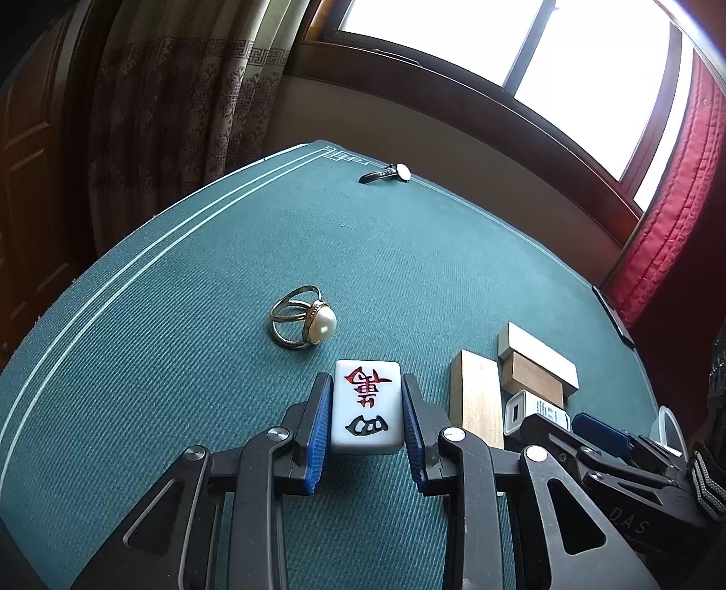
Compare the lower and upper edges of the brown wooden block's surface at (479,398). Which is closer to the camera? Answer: The lower edge
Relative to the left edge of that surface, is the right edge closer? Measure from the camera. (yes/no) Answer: No
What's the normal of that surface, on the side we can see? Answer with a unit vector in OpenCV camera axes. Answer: x=0.31, y=-0.69, z=-0.65
